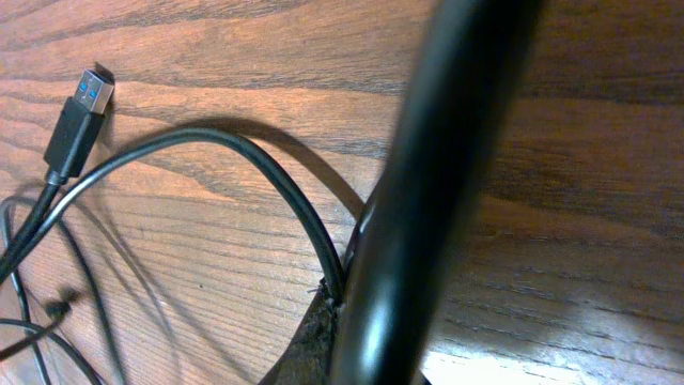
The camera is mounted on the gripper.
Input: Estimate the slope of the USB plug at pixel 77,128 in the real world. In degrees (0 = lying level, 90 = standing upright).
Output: 12°.
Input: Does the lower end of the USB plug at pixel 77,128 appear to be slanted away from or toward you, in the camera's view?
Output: Away.
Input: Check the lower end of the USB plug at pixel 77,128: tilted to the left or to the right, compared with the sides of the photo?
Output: Left.
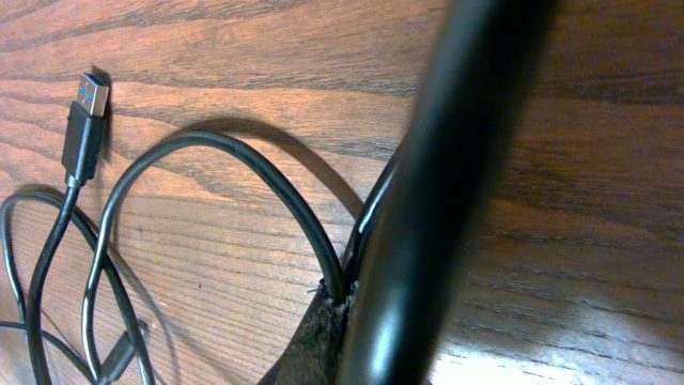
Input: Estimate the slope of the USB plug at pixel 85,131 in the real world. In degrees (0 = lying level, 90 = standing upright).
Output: 7°.
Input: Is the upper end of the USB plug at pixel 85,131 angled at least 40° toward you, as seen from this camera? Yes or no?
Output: No.
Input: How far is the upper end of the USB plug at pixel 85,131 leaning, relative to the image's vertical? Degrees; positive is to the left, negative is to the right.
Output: -8
